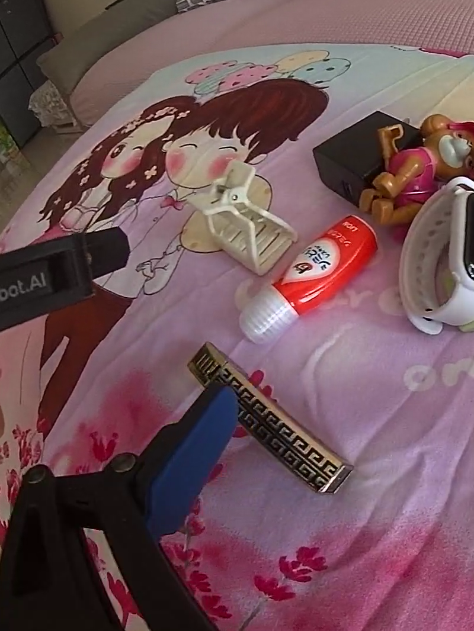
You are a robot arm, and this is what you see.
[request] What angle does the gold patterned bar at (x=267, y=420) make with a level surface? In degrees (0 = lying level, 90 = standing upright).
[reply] 0°
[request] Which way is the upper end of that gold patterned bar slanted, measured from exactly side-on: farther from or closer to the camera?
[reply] farther
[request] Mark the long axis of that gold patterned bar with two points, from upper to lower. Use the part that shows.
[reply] (x=202, y=346) and (x=339, y=487)
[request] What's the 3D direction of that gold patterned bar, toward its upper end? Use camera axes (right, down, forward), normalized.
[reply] [-0.55, -0.55, 0.63]
